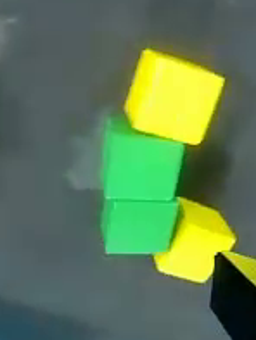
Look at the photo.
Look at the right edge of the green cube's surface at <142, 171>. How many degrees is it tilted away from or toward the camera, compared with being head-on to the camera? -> 3 degrees away
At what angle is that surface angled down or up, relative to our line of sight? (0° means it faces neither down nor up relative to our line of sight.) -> 23 degrees down
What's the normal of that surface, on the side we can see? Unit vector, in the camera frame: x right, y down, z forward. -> (0.01, 0.39, -0.92)
